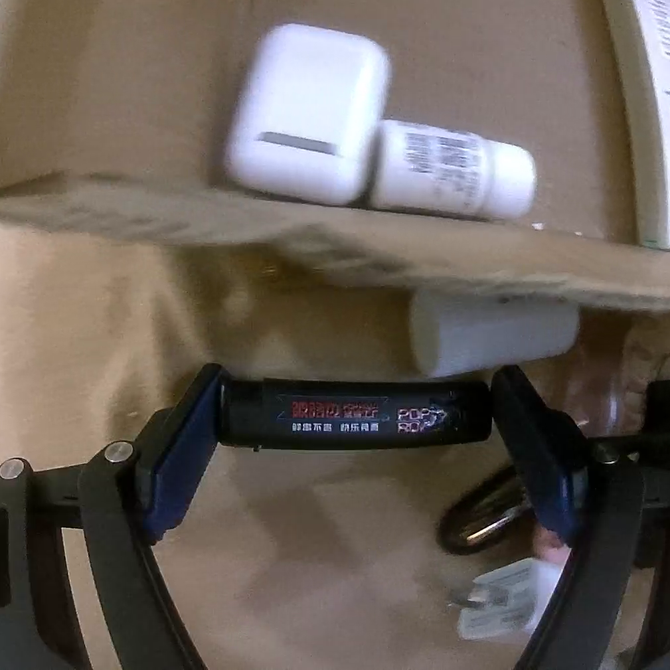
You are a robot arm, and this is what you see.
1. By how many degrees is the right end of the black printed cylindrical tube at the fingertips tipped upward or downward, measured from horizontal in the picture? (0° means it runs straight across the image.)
1 degree up
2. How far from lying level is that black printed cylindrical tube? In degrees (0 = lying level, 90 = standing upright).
3 degrees
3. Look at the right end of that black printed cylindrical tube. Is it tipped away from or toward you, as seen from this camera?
Away
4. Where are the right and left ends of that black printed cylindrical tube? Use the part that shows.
column 492, row 409 and column 216, row 414
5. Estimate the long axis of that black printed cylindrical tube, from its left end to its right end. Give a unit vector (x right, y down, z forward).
x=1.00, y=0.01, z=0.08
